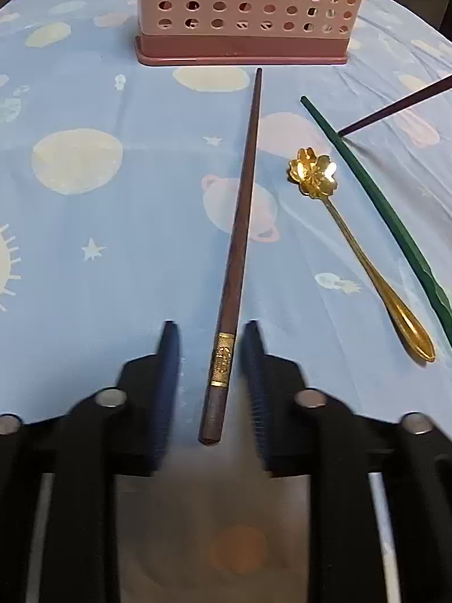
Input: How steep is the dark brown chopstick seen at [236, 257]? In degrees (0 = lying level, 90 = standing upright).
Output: 0°.
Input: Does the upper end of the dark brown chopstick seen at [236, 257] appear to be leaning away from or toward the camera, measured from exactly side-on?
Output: Away.
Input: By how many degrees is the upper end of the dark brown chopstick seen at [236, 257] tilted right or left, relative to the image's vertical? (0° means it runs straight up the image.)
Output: 8° right.
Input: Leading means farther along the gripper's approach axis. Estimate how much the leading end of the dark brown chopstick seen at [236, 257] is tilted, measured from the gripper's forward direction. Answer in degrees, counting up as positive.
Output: 39
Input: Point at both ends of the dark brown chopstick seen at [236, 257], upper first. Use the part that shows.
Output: [259, 68] and [207, 445]
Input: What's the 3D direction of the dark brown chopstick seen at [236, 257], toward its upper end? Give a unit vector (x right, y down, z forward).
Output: [0.13, -0.89, 0.43]
